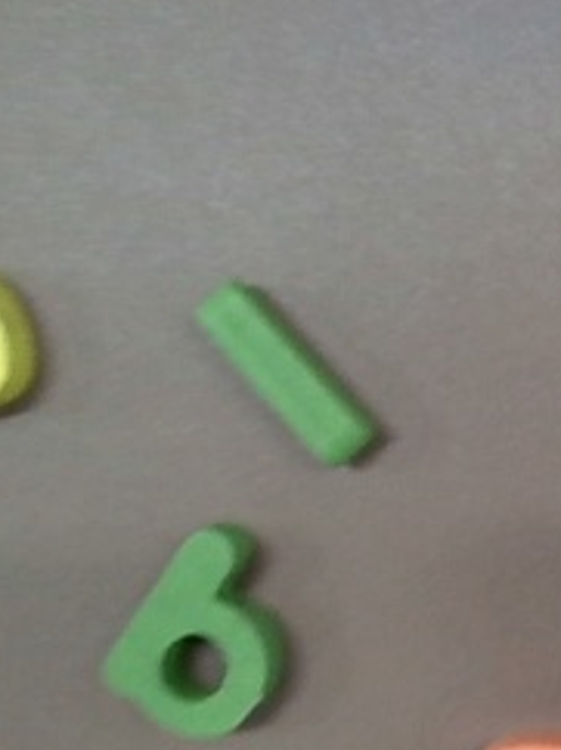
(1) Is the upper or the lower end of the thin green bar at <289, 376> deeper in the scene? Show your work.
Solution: Ends: lower <360, 455>; upper <214, 293>
Axis, upper to lower (right, down, forward): x=0.64, y=0.74, z=-0.21
Result: Upper.
